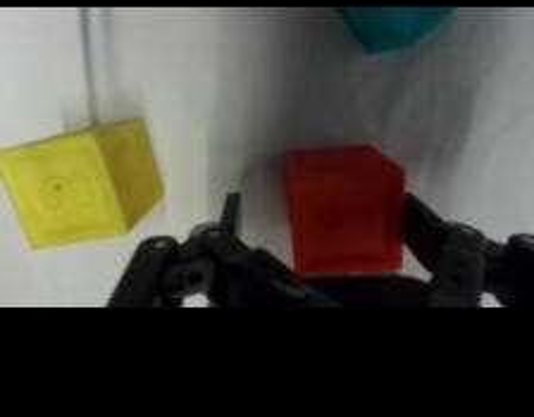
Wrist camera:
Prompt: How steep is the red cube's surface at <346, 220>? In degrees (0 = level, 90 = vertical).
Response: 2°

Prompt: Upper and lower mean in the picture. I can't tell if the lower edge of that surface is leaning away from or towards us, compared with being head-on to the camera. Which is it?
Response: away

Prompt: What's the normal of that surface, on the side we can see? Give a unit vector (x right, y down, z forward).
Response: (-0.04, 0.39, -0.92)

